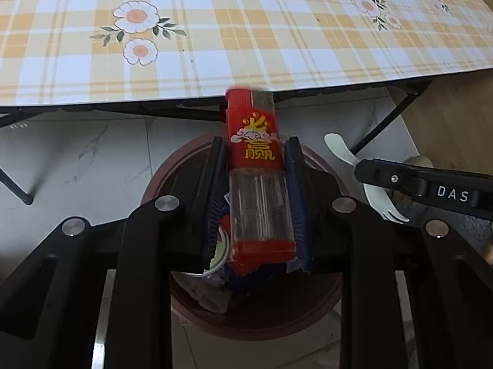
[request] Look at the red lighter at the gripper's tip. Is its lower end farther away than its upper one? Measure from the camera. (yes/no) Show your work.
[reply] Ends: lower x=269, y=264; upper x=244, y=86
Axis, upper to lower (right, down, forward): [0.11, 0.91, -0.40]
Result: No.
